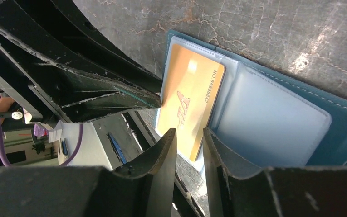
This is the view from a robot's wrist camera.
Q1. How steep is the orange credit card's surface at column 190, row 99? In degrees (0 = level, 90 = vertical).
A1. 4°

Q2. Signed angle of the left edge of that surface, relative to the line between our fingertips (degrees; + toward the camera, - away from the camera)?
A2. -44

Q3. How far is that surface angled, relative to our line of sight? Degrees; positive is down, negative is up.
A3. 7

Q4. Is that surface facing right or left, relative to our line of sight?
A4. left

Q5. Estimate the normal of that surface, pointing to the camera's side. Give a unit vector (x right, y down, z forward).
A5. x=-0.76, y=0.11, z=-0.64

